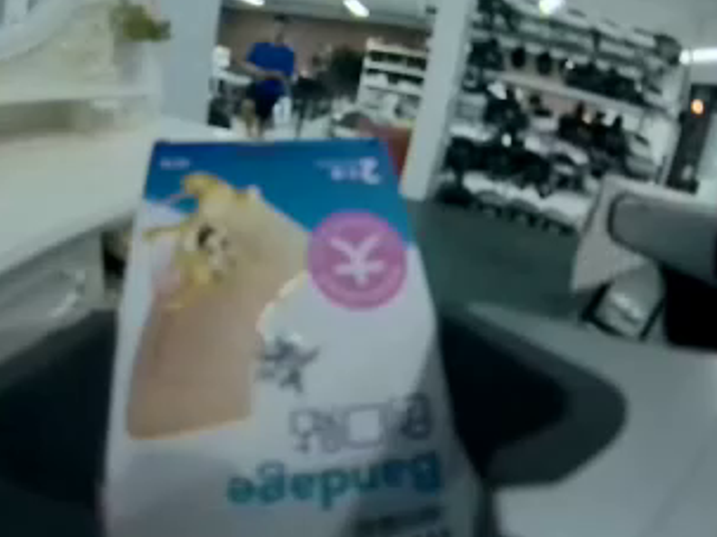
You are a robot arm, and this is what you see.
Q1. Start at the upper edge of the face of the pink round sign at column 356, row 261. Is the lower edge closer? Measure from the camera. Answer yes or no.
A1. yes

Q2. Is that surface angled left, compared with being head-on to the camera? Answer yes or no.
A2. no

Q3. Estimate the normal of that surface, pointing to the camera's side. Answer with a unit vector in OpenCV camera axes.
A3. [0.23, -0.32, -0.92]

